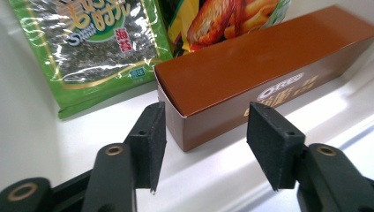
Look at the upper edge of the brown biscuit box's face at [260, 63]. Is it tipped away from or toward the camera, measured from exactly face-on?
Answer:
away
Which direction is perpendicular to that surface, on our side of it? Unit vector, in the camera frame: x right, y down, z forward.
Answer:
x=0.01, y=-0.55, z=-0.83
